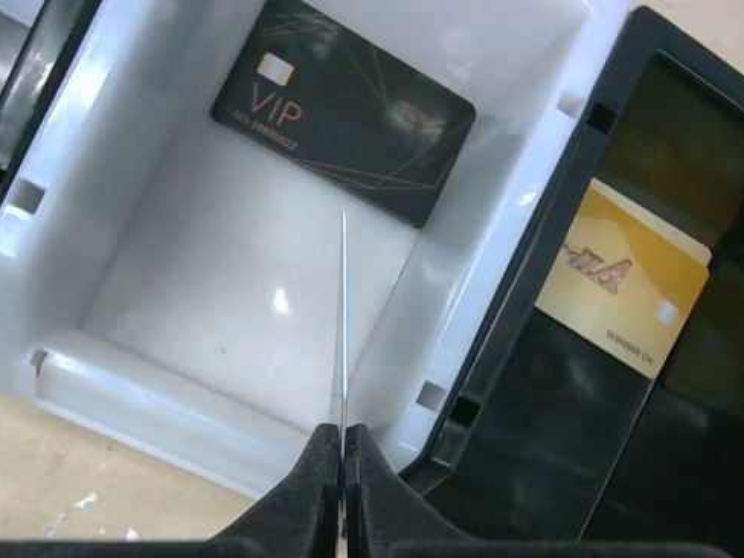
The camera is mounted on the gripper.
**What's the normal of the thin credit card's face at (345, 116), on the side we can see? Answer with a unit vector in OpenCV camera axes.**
(0.23, -0.05, -0.97)

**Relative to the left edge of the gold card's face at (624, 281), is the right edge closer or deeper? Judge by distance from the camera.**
deeper

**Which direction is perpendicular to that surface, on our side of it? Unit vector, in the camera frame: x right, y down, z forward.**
(0.18, -0.06, -0.98)

